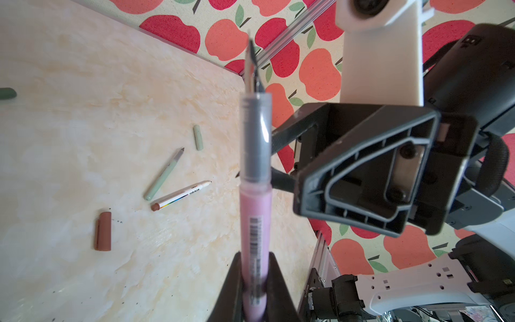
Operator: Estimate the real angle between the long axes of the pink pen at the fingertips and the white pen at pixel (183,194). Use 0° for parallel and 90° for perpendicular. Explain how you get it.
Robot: Ends: upper (254,40); lower (255,321)
Axis, lower to upper (right, down, forward): (0.00, -0.95, -0.31)
Other ends: right (211,180); left (151,209)
Other axis, left to right: (0.41, -0.19, 0.89)
Result: 84 degrees
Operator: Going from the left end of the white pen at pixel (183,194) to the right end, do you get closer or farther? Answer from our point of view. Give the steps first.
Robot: Ends: right (211,180); left (151,209)
Axis, left to right (right, down, forward): (0.41, -0.19, 0.89)
Result: farther
